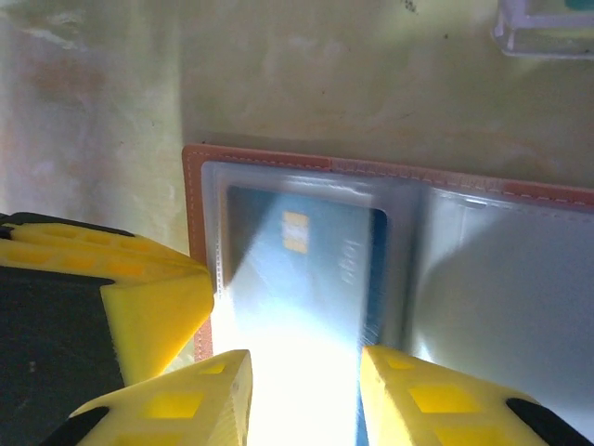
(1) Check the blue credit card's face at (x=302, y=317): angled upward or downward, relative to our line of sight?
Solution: Down.
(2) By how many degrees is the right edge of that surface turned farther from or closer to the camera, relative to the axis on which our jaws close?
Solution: 33° closer.
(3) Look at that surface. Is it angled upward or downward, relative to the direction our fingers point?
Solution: Up.
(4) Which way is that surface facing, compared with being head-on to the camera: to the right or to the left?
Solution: Left.
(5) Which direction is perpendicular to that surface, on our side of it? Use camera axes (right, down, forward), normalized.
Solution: [-0.56, 0.24, -0.79]
